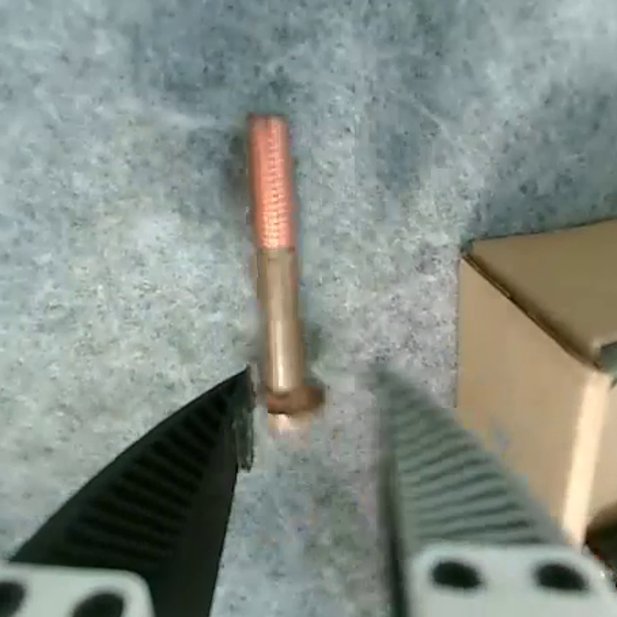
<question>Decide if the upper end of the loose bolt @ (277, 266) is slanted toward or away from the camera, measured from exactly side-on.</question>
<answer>toward</answer>
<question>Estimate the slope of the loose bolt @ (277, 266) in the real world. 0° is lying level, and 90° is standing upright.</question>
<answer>1 degree</answer>
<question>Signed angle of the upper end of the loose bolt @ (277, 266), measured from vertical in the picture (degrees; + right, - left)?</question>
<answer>-5</answer>
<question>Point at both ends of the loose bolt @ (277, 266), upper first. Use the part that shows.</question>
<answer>(264, 113) and (290, 415)</answer>
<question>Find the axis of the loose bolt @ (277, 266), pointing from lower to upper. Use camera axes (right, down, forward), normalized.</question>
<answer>[-0.06, -0.89, -0.45]</answer>
